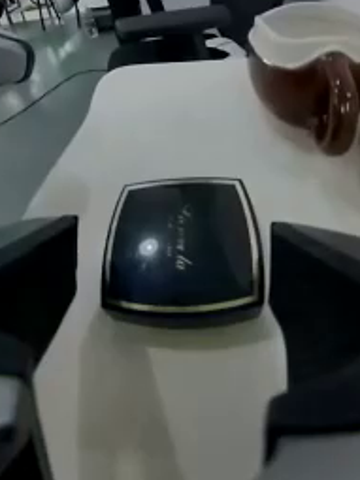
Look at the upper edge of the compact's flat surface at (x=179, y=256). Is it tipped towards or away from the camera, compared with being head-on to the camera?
Away from the camera.
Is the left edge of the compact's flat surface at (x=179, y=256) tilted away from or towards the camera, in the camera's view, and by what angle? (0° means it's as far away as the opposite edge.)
Away from the camera by 7°.
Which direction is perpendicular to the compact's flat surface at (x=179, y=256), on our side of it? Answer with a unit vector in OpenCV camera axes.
[-0.12, -0.45, -0.88]
